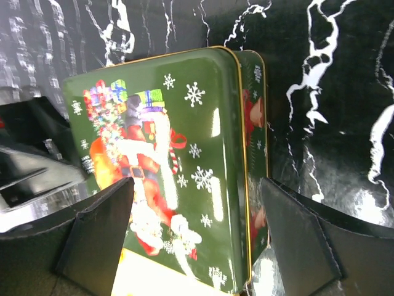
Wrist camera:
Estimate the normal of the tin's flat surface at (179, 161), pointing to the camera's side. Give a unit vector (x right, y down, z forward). (-0.56, 0.27, -0.78)
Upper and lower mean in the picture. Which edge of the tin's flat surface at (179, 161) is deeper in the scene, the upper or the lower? the lower edge
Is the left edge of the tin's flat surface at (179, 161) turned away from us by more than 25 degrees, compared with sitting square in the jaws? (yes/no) yes
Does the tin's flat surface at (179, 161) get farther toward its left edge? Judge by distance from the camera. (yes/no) yes
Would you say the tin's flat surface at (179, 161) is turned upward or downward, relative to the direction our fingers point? up
